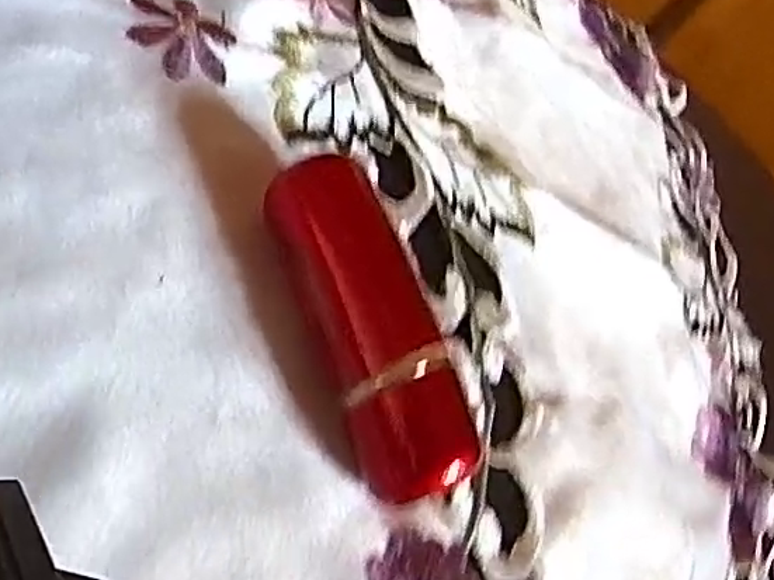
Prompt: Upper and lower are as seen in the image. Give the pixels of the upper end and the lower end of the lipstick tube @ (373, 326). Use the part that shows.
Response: (298, 161) and (434, 496)

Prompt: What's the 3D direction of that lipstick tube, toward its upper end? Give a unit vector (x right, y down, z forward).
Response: (-0.42, -0.89, 0.16)

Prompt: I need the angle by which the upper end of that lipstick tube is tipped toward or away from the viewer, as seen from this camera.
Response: Away by 8°.

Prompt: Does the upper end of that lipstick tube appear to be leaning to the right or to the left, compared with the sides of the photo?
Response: Left.

